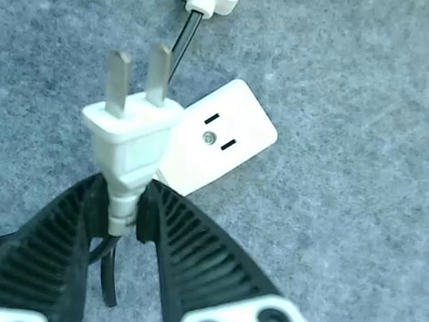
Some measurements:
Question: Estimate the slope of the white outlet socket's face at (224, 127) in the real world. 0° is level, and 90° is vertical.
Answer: 2 degrees

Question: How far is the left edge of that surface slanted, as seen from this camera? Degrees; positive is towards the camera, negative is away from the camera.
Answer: 14

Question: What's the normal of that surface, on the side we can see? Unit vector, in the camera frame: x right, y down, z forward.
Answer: x=0.22, y=-0.05, z=-0.98

